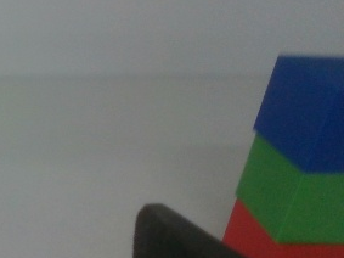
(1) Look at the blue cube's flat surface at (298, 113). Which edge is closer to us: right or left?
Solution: Right.
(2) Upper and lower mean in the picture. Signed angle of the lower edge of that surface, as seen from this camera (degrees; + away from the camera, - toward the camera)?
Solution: -4
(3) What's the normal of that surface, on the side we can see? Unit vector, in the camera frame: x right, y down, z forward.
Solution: x=-0.86, y=-0.03, z=-0.52
